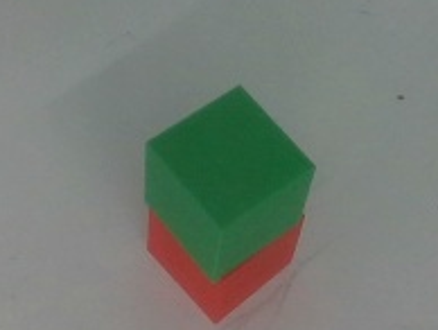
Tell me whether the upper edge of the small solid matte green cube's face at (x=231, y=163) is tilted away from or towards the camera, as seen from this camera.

Away from the camera

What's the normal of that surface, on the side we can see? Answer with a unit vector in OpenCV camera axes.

[0.07, -0.43, -0.90]

